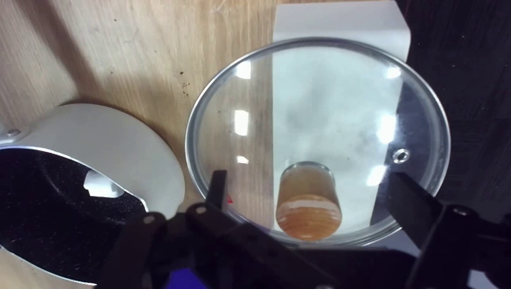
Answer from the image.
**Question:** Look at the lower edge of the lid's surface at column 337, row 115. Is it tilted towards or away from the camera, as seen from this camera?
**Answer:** Away.

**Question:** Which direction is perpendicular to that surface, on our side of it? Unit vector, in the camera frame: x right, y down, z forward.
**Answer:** x=-0.22, y=0.55, z=-0.80

